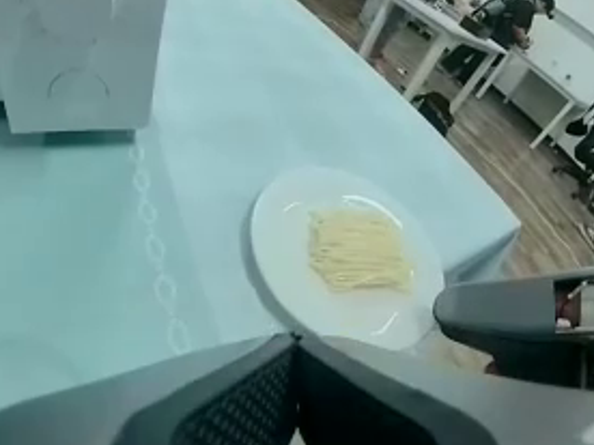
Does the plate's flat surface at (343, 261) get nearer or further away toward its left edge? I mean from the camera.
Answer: Nearer.
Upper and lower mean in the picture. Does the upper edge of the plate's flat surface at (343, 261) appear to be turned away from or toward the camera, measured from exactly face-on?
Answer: Away.
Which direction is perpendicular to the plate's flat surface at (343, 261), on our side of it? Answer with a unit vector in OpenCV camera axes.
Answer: (0.33, -0.57, -0.75)
